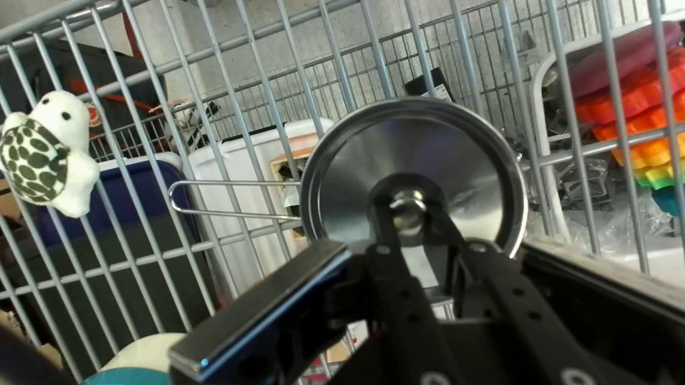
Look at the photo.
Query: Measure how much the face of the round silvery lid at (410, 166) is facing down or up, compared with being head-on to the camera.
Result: 7 degrees down
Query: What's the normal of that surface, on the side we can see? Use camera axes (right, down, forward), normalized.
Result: (-0.08, 0.18, -0.98)
